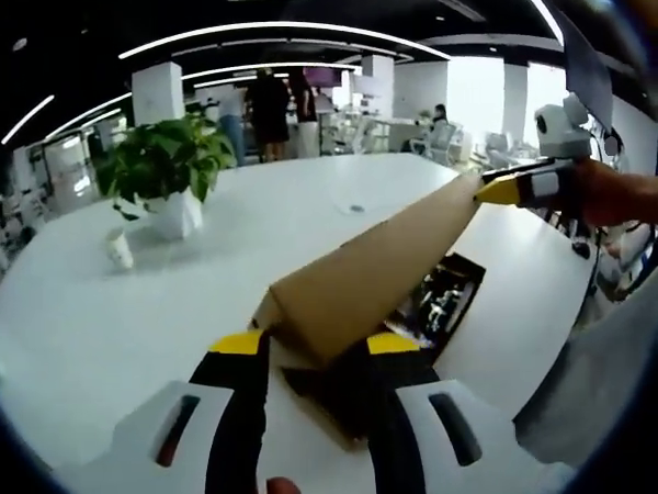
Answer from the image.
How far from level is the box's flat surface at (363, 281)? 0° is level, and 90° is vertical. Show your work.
Normal (right, down, forward): (0.22, -0.62, -0.76)
Up: (0.01, -0.81, -0.59)
Result: 19°
